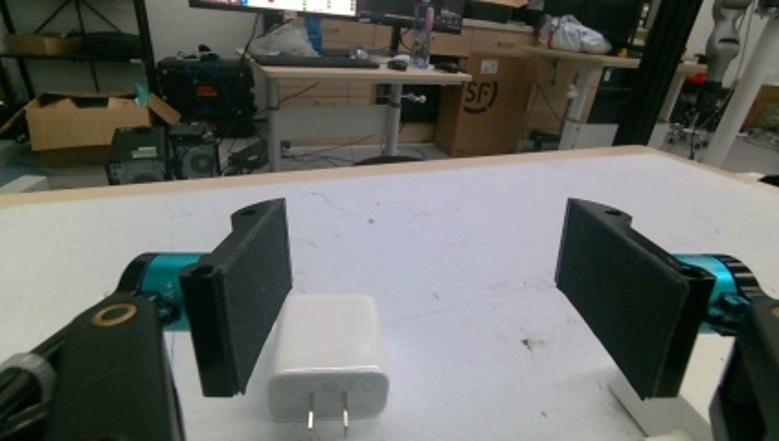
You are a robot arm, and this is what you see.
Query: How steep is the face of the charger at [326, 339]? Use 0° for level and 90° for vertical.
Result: 2°
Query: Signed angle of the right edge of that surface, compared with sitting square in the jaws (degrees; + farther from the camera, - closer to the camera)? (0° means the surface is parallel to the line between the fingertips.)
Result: 4
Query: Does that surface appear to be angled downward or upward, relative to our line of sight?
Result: upward
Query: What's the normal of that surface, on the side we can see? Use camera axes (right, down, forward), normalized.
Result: (0.07, -0.91, -0.42)
